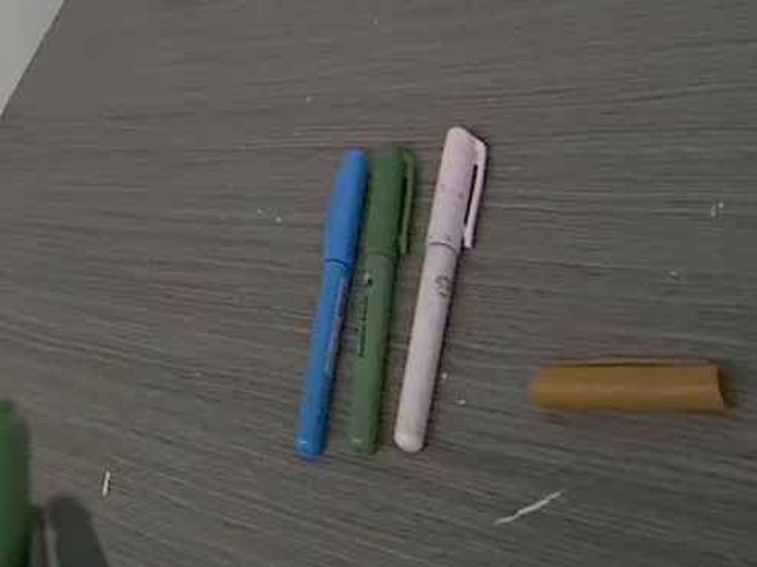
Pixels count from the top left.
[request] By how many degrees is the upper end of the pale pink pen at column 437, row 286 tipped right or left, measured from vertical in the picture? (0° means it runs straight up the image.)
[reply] right by 12 deg
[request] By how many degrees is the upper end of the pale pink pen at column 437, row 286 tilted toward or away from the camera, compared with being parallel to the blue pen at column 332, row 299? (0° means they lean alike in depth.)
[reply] toward by 2 deg
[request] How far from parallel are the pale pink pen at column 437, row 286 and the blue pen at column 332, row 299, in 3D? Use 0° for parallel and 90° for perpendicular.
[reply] 5 deg
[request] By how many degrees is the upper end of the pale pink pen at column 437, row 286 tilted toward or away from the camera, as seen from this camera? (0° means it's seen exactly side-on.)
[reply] away by 28 deg
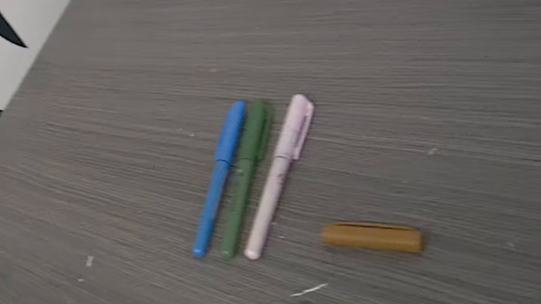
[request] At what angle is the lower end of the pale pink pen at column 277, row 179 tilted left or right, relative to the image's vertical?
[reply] left by 19 deg
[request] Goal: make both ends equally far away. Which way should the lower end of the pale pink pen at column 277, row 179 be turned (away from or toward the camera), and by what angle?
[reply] turn it away from the camera by 28 deg
